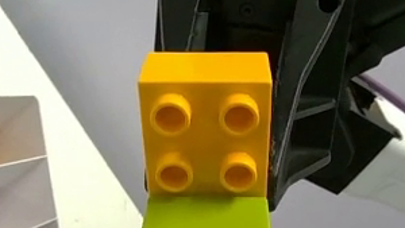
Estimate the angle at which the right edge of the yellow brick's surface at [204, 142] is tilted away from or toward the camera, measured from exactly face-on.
3 degrees toward
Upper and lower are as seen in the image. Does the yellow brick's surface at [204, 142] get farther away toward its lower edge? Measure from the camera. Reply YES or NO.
YES
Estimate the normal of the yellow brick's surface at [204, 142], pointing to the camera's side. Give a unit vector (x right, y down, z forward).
[-0.05, 0.43, -0.90]
